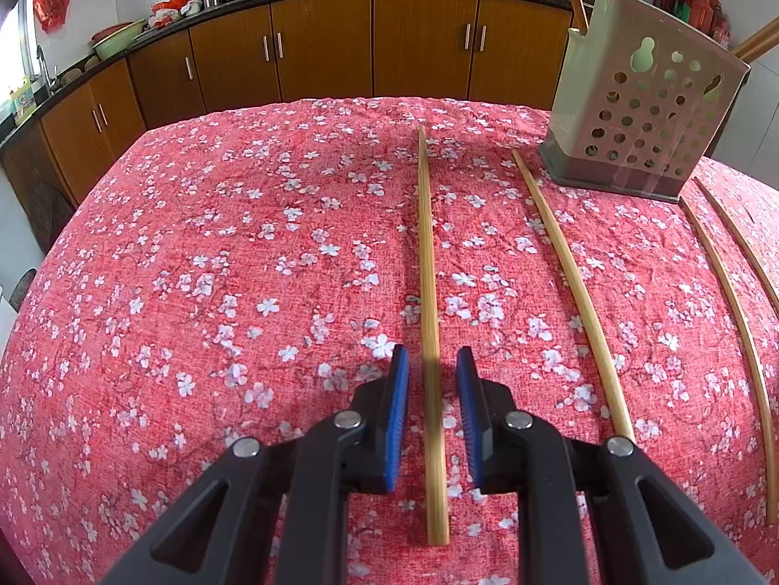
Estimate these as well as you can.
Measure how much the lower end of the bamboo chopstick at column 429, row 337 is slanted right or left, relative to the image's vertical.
right by 2°

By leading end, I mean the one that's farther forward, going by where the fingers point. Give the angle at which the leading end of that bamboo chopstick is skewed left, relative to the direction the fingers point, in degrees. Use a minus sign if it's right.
3

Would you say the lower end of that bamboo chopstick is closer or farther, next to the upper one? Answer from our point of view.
closer

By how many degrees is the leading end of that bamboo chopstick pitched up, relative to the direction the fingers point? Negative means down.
37

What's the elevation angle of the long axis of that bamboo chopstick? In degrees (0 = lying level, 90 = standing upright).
0°

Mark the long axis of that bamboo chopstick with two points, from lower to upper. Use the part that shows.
column 439, row 545 and column 421, row 126

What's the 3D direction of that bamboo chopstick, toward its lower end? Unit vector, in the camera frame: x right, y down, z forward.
(-0.04, 0.81, -0.58)

